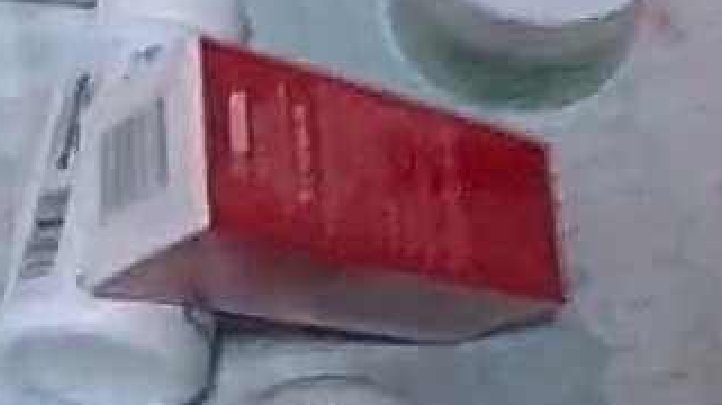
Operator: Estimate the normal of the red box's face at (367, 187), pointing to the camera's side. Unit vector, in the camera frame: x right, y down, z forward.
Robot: (0.61, -0.28, -0.74)
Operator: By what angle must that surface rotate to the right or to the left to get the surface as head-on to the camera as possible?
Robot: turn it 40 deg left
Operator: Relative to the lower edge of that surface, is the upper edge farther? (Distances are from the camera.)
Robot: yep
